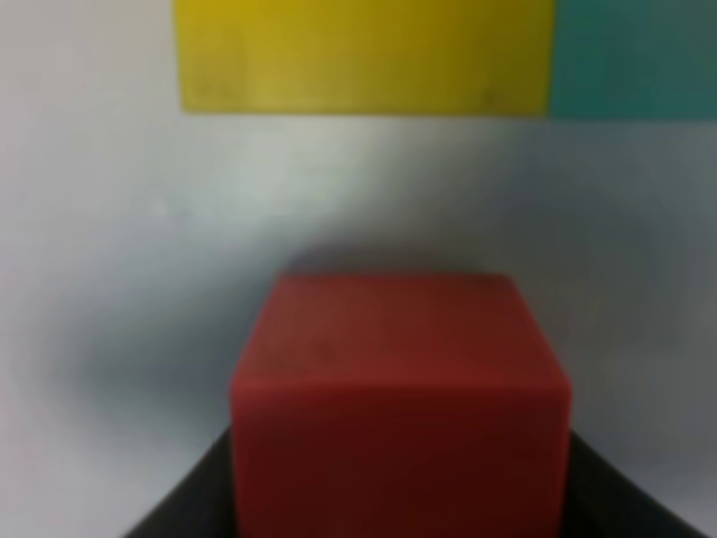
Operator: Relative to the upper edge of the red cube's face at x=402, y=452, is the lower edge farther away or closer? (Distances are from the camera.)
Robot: Farther away
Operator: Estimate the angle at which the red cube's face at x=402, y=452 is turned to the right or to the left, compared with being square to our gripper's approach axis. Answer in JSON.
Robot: {"direction": "left", "degrees": 3}
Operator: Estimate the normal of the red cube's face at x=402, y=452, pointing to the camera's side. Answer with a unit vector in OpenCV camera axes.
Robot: x=-0.02, y=0.32, z=-0.95
